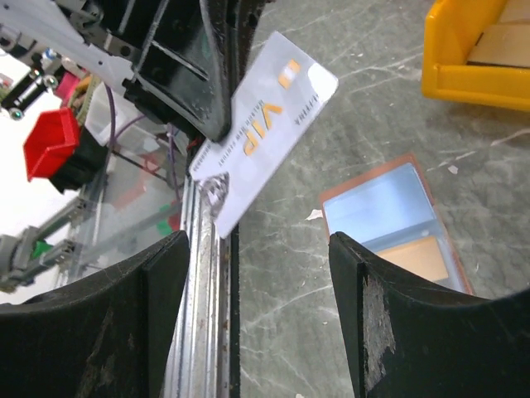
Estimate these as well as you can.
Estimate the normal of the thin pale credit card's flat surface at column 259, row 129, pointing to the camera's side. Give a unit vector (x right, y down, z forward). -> x=-0.69, y=-0.16, z=-0.70
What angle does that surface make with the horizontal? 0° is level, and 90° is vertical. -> 13 degrees
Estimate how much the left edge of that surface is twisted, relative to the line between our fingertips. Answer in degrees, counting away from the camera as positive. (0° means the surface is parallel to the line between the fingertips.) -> 43
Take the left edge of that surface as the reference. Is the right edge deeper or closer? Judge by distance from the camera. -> Closer
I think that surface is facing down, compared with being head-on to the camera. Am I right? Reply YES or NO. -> NO
